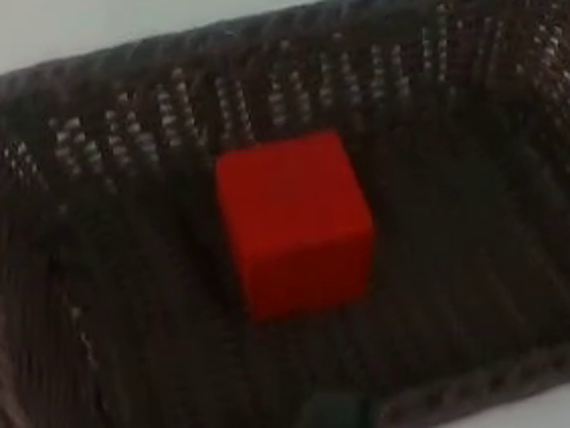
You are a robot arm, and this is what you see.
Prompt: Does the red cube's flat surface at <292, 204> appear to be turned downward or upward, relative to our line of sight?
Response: up

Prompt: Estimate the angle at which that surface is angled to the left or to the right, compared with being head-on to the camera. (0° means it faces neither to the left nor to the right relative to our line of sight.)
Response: 0°

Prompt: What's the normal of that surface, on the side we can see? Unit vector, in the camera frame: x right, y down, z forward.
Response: x=-0.01, y=-0.54, z=-0.84

